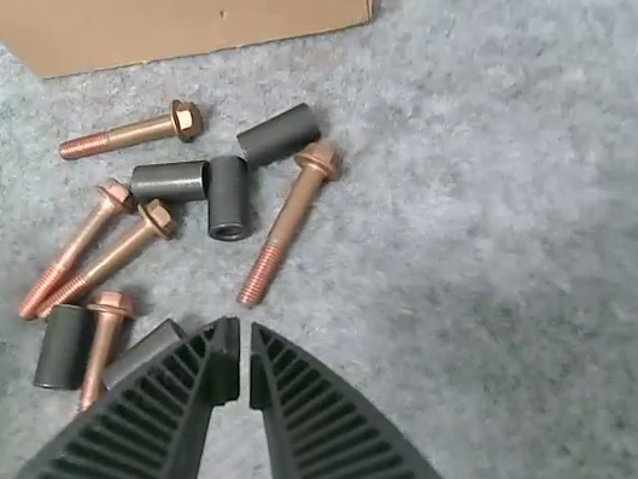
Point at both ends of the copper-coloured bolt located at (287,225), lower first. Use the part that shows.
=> (246,306) and (328,143)
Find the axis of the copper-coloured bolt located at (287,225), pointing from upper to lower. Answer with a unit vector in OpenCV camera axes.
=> [-0.43, 0.88, -0.19]
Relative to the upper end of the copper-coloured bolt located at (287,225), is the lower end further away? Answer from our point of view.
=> no
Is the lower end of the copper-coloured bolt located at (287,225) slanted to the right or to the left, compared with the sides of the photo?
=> left
